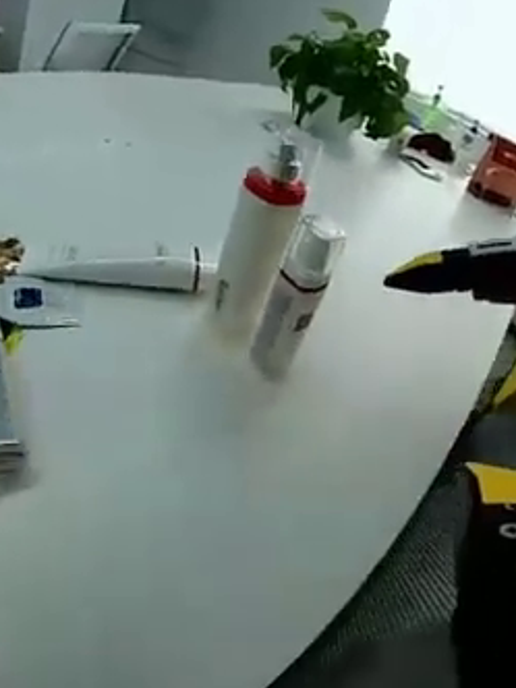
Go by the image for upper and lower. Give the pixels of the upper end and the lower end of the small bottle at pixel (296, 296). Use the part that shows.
(327, 219) and (264, 373)

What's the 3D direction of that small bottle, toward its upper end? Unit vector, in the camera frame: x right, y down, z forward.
(0.29, -0.75, -0.60)

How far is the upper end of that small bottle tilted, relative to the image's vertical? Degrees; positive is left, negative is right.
-22

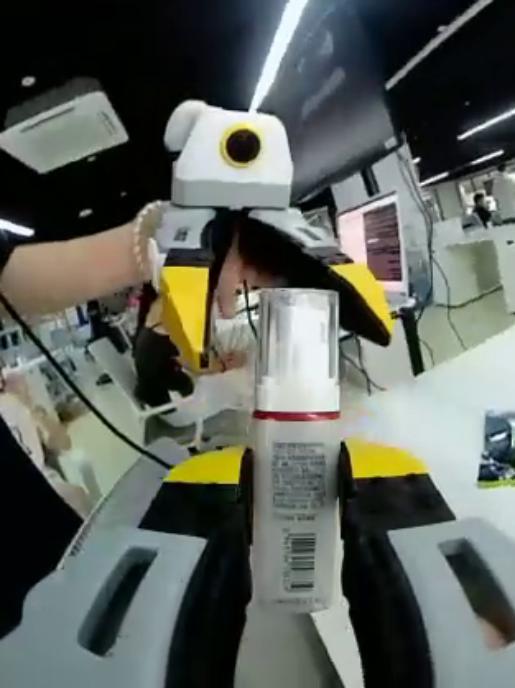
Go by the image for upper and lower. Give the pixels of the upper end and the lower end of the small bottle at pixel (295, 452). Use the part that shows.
(298, 289) and (292, 611)

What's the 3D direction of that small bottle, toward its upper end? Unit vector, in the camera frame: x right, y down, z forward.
(0.03, -1.00, -0.02)

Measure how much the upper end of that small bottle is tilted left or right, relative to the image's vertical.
1 deg right.

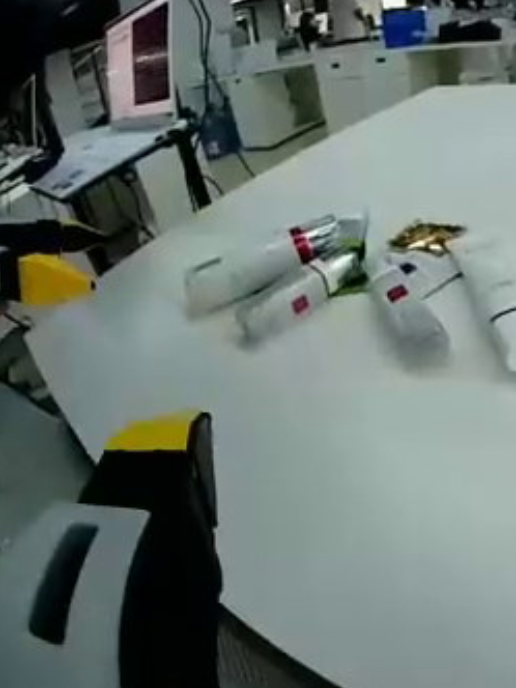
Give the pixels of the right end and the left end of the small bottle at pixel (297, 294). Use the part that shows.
(360, 258) and (236, 331)

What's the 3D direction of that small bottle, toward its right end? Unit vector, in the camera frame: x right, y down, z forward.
(0.83, -0.52, 0.20)

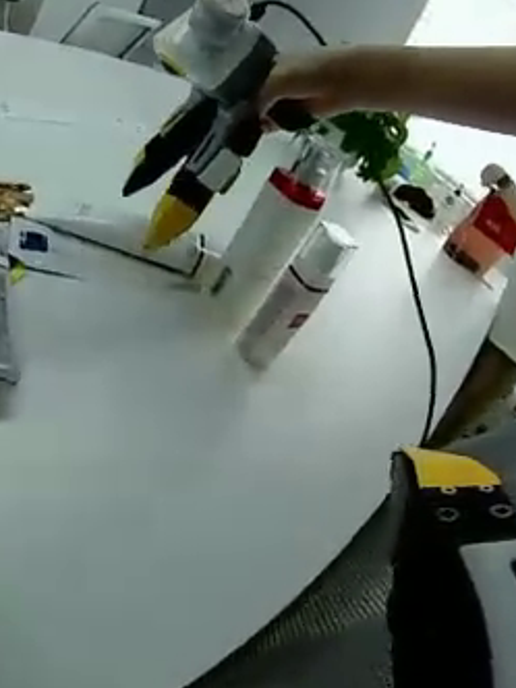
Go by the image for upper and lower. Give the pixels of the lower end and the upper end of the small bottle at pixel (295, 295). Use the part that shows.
(245, 360) and (342, 227)

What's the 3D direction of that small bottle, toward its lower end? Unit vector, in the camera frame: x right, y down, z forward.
(-0.52, 0.68, 0.51)

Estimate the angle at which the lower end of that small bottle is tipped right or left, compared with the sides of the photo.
36 deg left.

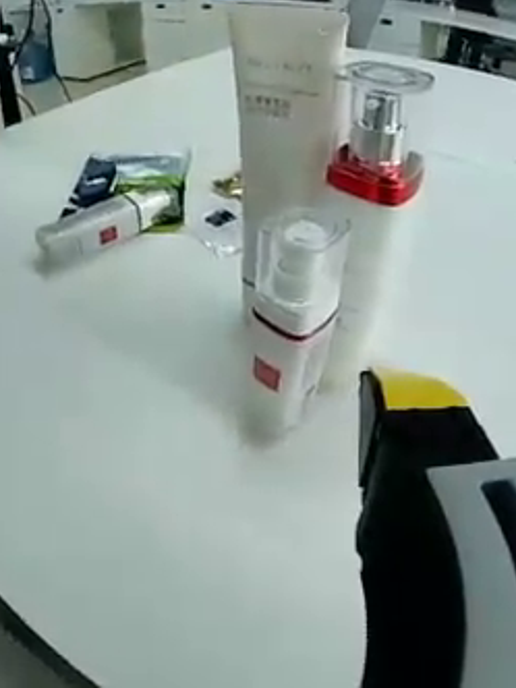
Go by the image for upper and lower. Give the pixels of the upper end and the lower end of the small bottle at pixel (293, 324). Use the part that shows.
(310, 208) and (269, 438)

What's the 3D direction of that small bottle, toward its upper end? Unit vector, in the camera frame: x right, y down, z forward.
(0.08, -0.73, -0.68)

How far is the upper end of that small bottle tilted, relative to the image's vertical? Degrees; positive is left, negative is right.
-10

